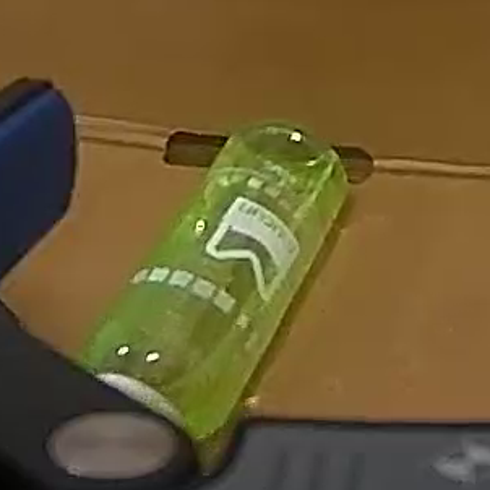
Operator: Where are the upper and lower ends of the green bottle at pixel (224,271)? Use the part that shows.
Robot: (304,130) and (146,411)
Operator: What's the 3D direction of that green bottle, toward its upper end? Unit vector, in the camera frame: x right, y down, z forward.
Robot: (0.37, -0.66, 0.66)
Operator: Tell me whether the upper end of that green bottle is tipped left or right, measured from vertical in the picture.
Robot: right
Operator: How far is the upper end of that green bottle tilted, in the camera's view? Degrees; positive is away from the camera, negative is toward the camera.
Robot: 40
